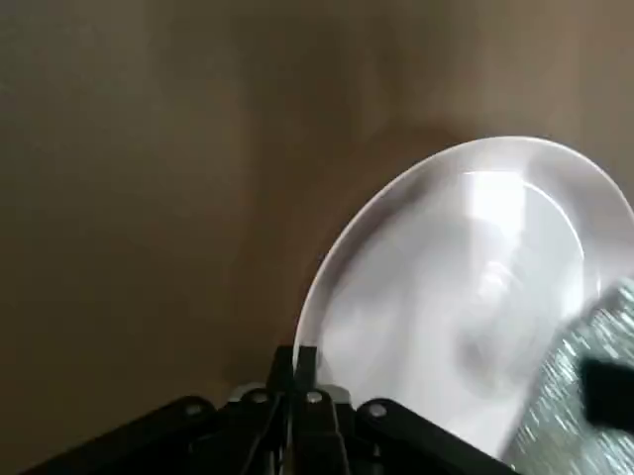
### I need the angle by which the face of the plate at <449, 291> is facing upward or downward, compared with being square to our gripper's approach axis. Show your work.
Normal (right, down, forward): (0.28, 0.18, -0.94)
Fingers: (0.02, -0.11, 0.99)
Result: 4 degrees down

